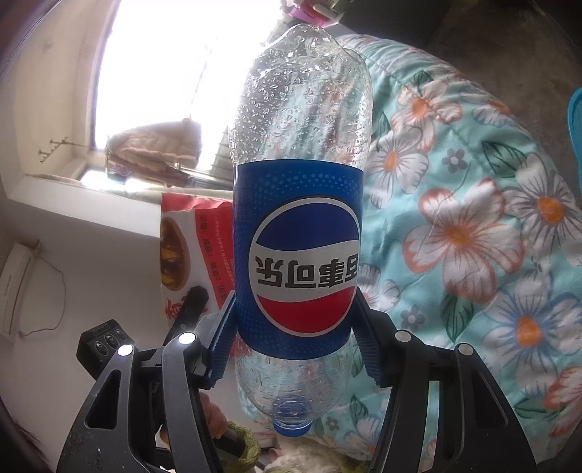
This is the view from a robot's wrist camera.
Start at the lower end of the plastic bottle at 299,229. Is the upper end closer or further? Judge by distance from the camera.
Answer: closer
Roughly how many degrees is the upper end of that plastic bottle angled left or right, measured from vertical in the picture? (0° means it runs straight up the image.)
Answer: right by 2 degrees
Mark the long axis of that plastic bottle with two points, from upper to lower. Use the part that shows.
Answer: 305,24 and 293,436
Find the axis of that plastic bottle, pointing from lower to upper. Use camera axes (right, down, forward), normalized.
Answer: (0.03, -0.99, -0.11)
